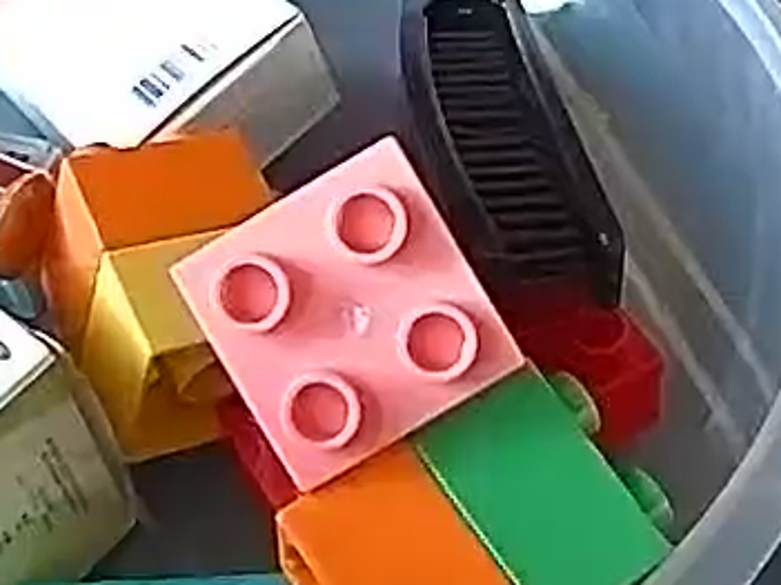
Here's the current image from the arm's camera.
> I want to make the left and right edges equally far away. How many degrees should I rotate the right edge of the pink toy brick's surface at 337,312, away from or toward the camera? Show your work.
Normal (right, down, forward): x=-0.07, y=0.00, z=-1.00
Result: Turn it away from the camera by 6 degrees
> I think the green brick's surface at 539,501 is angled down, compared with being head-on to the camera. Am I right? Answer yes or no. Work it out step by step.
Normal (right, down, forward): x=0.04, y=-0.38, z=-0.92
Result: No
